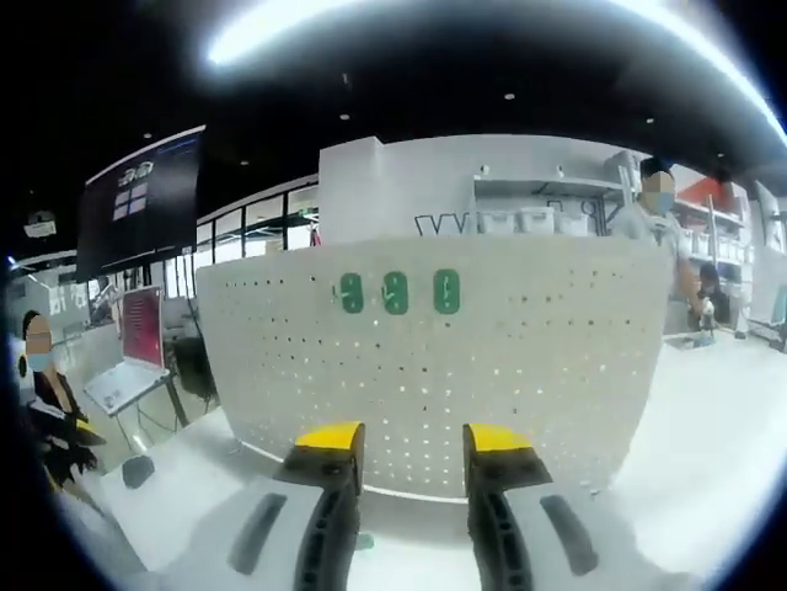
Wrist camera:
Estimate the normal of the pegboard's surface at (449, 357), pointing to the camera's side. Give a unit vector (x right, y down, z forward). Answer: [-0.29, 0.14, -0.95]
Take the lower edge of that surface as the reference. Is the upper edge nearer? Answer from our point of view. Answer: Yes.
